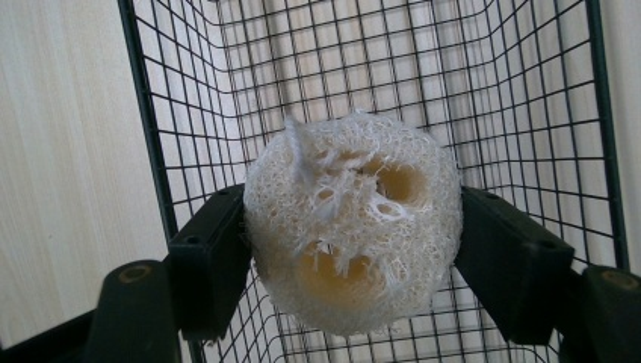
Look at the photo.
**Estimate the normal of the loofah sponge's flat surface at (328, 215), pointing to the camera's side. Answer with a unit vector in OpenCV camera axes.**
[0.04, 0.18, -0.98]

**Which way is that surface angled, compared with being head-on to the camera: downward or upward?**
Down

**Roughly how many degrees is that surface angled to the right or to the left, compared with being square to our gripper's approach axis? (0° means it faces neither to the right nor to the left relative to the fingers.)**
Right by 2°

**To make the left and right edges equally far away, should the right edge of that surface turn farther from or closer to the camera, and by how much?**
Turn it closer to the camera by 4°

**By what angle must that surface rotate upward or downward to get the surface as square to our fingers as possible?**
Turn it down by 8°

